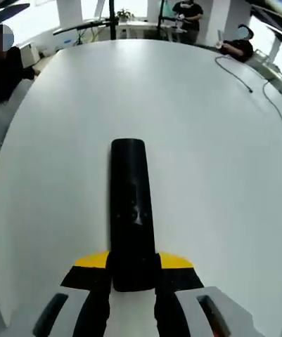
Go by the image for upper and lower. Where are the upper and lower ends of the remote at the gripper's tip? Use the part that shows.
(129, 138) and (133, 291)
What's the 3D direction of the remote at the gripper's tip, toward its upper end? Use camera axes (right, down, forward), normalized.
(-0.06, -0.85, 0.52)
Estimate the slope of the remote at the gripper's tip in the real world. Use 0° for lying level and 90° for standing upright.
3°.
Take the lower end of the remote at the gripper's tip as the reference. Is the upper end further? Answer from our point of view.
Yes.
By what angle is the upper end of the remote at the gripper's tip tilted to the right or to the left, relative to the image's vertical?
2° left.
